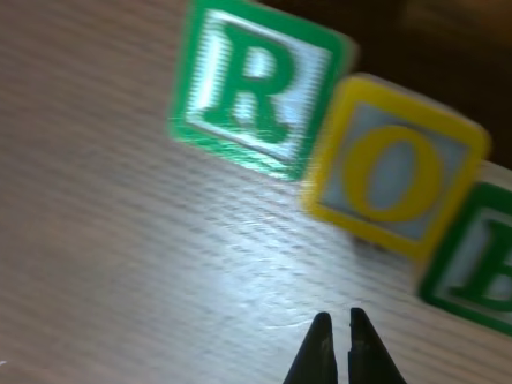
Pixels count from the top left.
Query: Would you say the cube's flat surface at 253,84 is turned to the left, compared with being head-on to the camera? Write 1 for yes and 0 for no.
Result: 1
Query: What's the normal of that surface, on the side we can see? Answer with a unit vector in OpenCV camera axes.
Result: (-0.31, 0.30, -0.90)
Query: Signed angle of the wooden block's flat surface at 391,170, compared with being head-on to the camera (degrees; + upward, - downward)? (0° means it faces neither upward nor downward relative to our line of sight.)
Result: -15
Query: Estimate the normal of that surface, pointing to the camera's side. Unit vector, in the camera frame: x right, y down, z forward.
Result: (-0.30, 0.31, -0.90)
